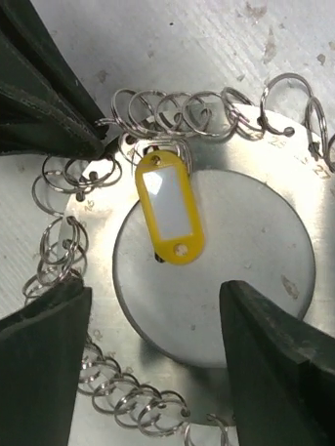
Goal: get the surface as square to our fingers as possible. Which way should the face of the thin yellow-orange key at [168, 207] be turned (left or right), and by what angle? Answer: Turn it 6° right
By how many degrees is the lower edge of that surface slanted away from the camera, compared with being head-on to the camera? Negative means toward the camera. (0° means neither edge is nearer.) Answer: 5
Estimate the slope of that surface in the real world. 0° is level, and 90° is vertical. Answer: 9°
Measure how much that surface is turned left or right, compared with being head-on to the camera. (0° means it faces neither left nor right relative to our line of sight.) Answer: 4° left
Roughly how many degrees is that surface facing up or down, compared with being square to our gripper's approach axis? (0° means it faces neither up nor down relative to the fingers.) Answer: 42° up
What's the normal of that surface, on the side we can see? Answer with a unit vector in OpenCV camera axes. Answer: x=-0.06, y=0.12, z=-0.99
